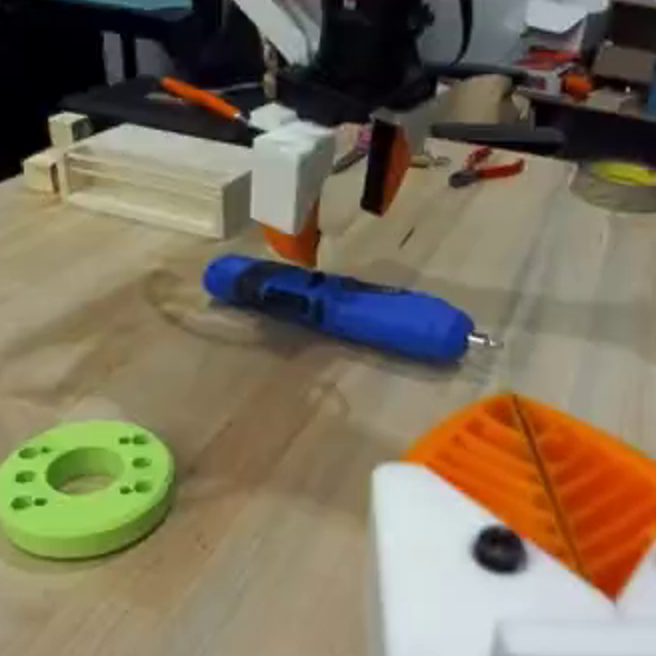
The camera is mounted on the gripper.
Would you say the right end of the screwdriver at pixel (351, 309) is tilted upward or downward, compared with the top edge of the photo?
down
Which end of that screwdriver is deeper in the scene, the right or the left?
left
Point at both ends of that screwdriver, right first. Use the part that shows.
(498, 347) and (204, 270)
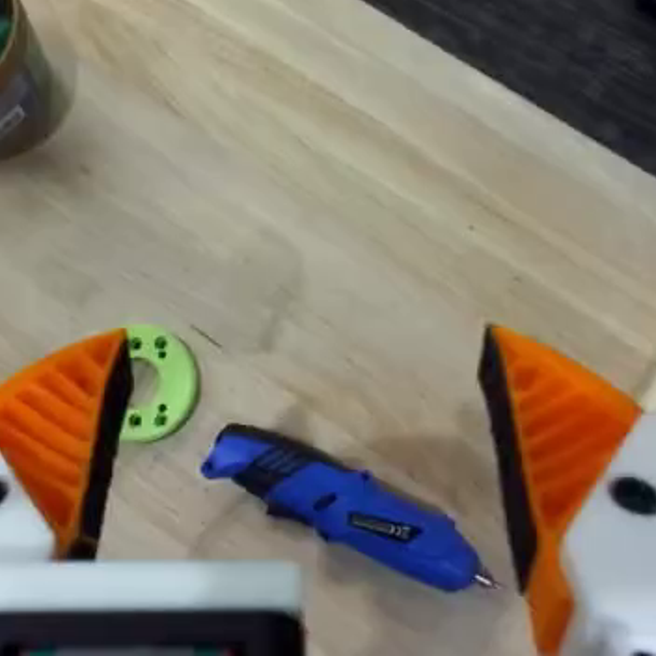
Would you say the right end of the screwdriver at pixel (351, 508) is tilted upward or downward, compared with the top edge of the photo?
down
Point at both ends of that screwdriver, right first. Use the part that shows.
(499, 584) and (215, 438)
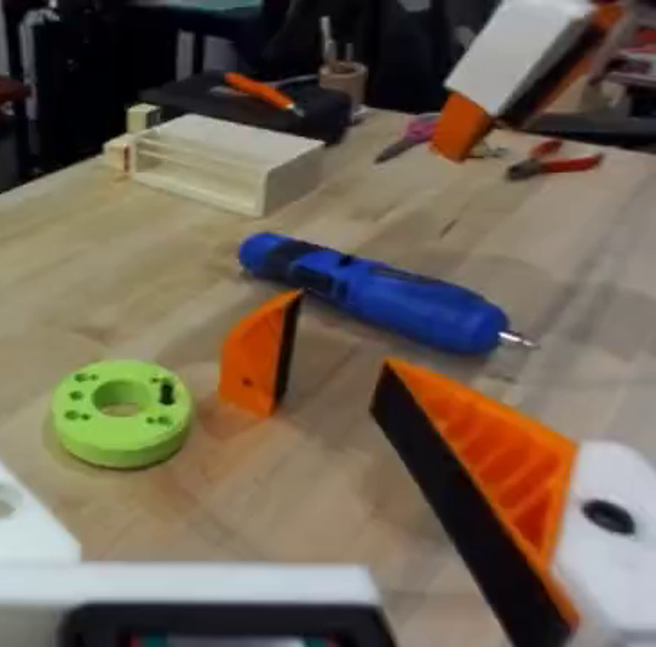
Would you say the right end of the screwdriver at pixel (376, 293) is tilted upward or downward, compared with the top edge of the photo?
down
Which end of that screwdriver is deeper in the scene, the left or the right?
left
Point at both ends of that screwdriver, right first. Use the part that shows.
(534, 350) and (241, 244)
